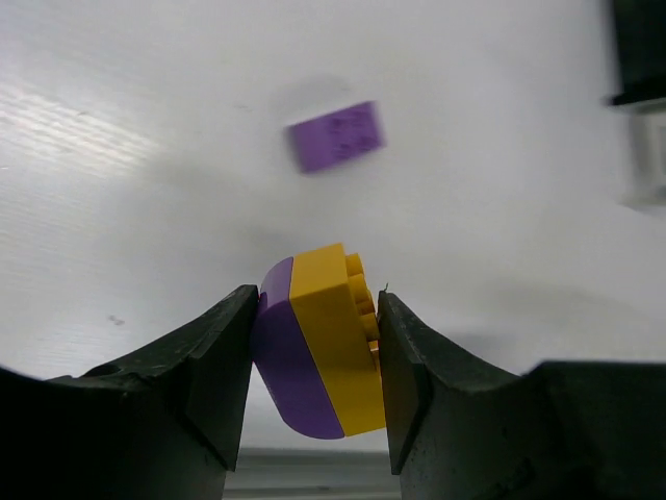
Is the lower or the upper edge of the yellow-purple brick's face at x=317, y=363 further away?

the lower edge

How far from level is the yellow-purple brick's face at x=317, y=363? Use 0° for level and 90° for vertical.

29°

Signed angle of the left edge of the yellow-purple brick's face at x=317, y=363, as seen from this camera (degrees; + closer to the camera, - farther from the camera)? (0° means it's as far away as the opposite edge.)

-2

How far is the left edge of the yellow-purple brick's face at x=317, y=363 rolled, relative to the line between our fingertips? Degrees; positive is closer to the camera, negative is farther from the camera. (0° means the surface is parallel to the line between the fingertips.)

1

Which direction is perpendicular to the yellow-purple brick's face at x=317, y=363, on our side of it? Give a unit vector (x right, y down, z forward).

x=0.00, y=0.45, z=-0.90

